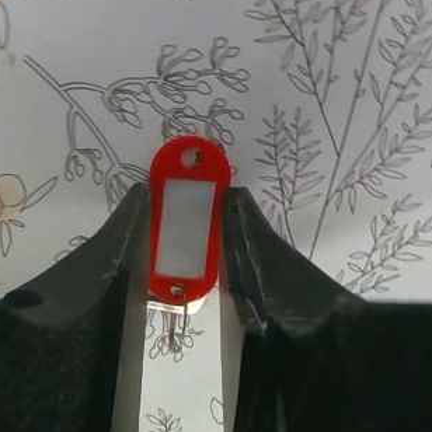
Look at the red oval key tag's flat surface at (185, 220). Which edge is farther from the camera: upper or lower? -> Lower
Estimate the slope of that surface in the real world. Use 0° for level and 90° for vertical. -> 5°
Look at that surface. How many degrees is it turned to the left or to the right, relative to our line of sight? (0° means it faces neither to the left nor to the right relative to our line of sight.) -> 6° right
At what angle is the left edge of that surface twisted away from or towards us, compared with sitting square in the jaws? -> 6° towards
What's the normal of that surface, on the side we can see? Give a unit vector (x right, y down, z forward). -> x=0.14, y=0.38, z=-0.91
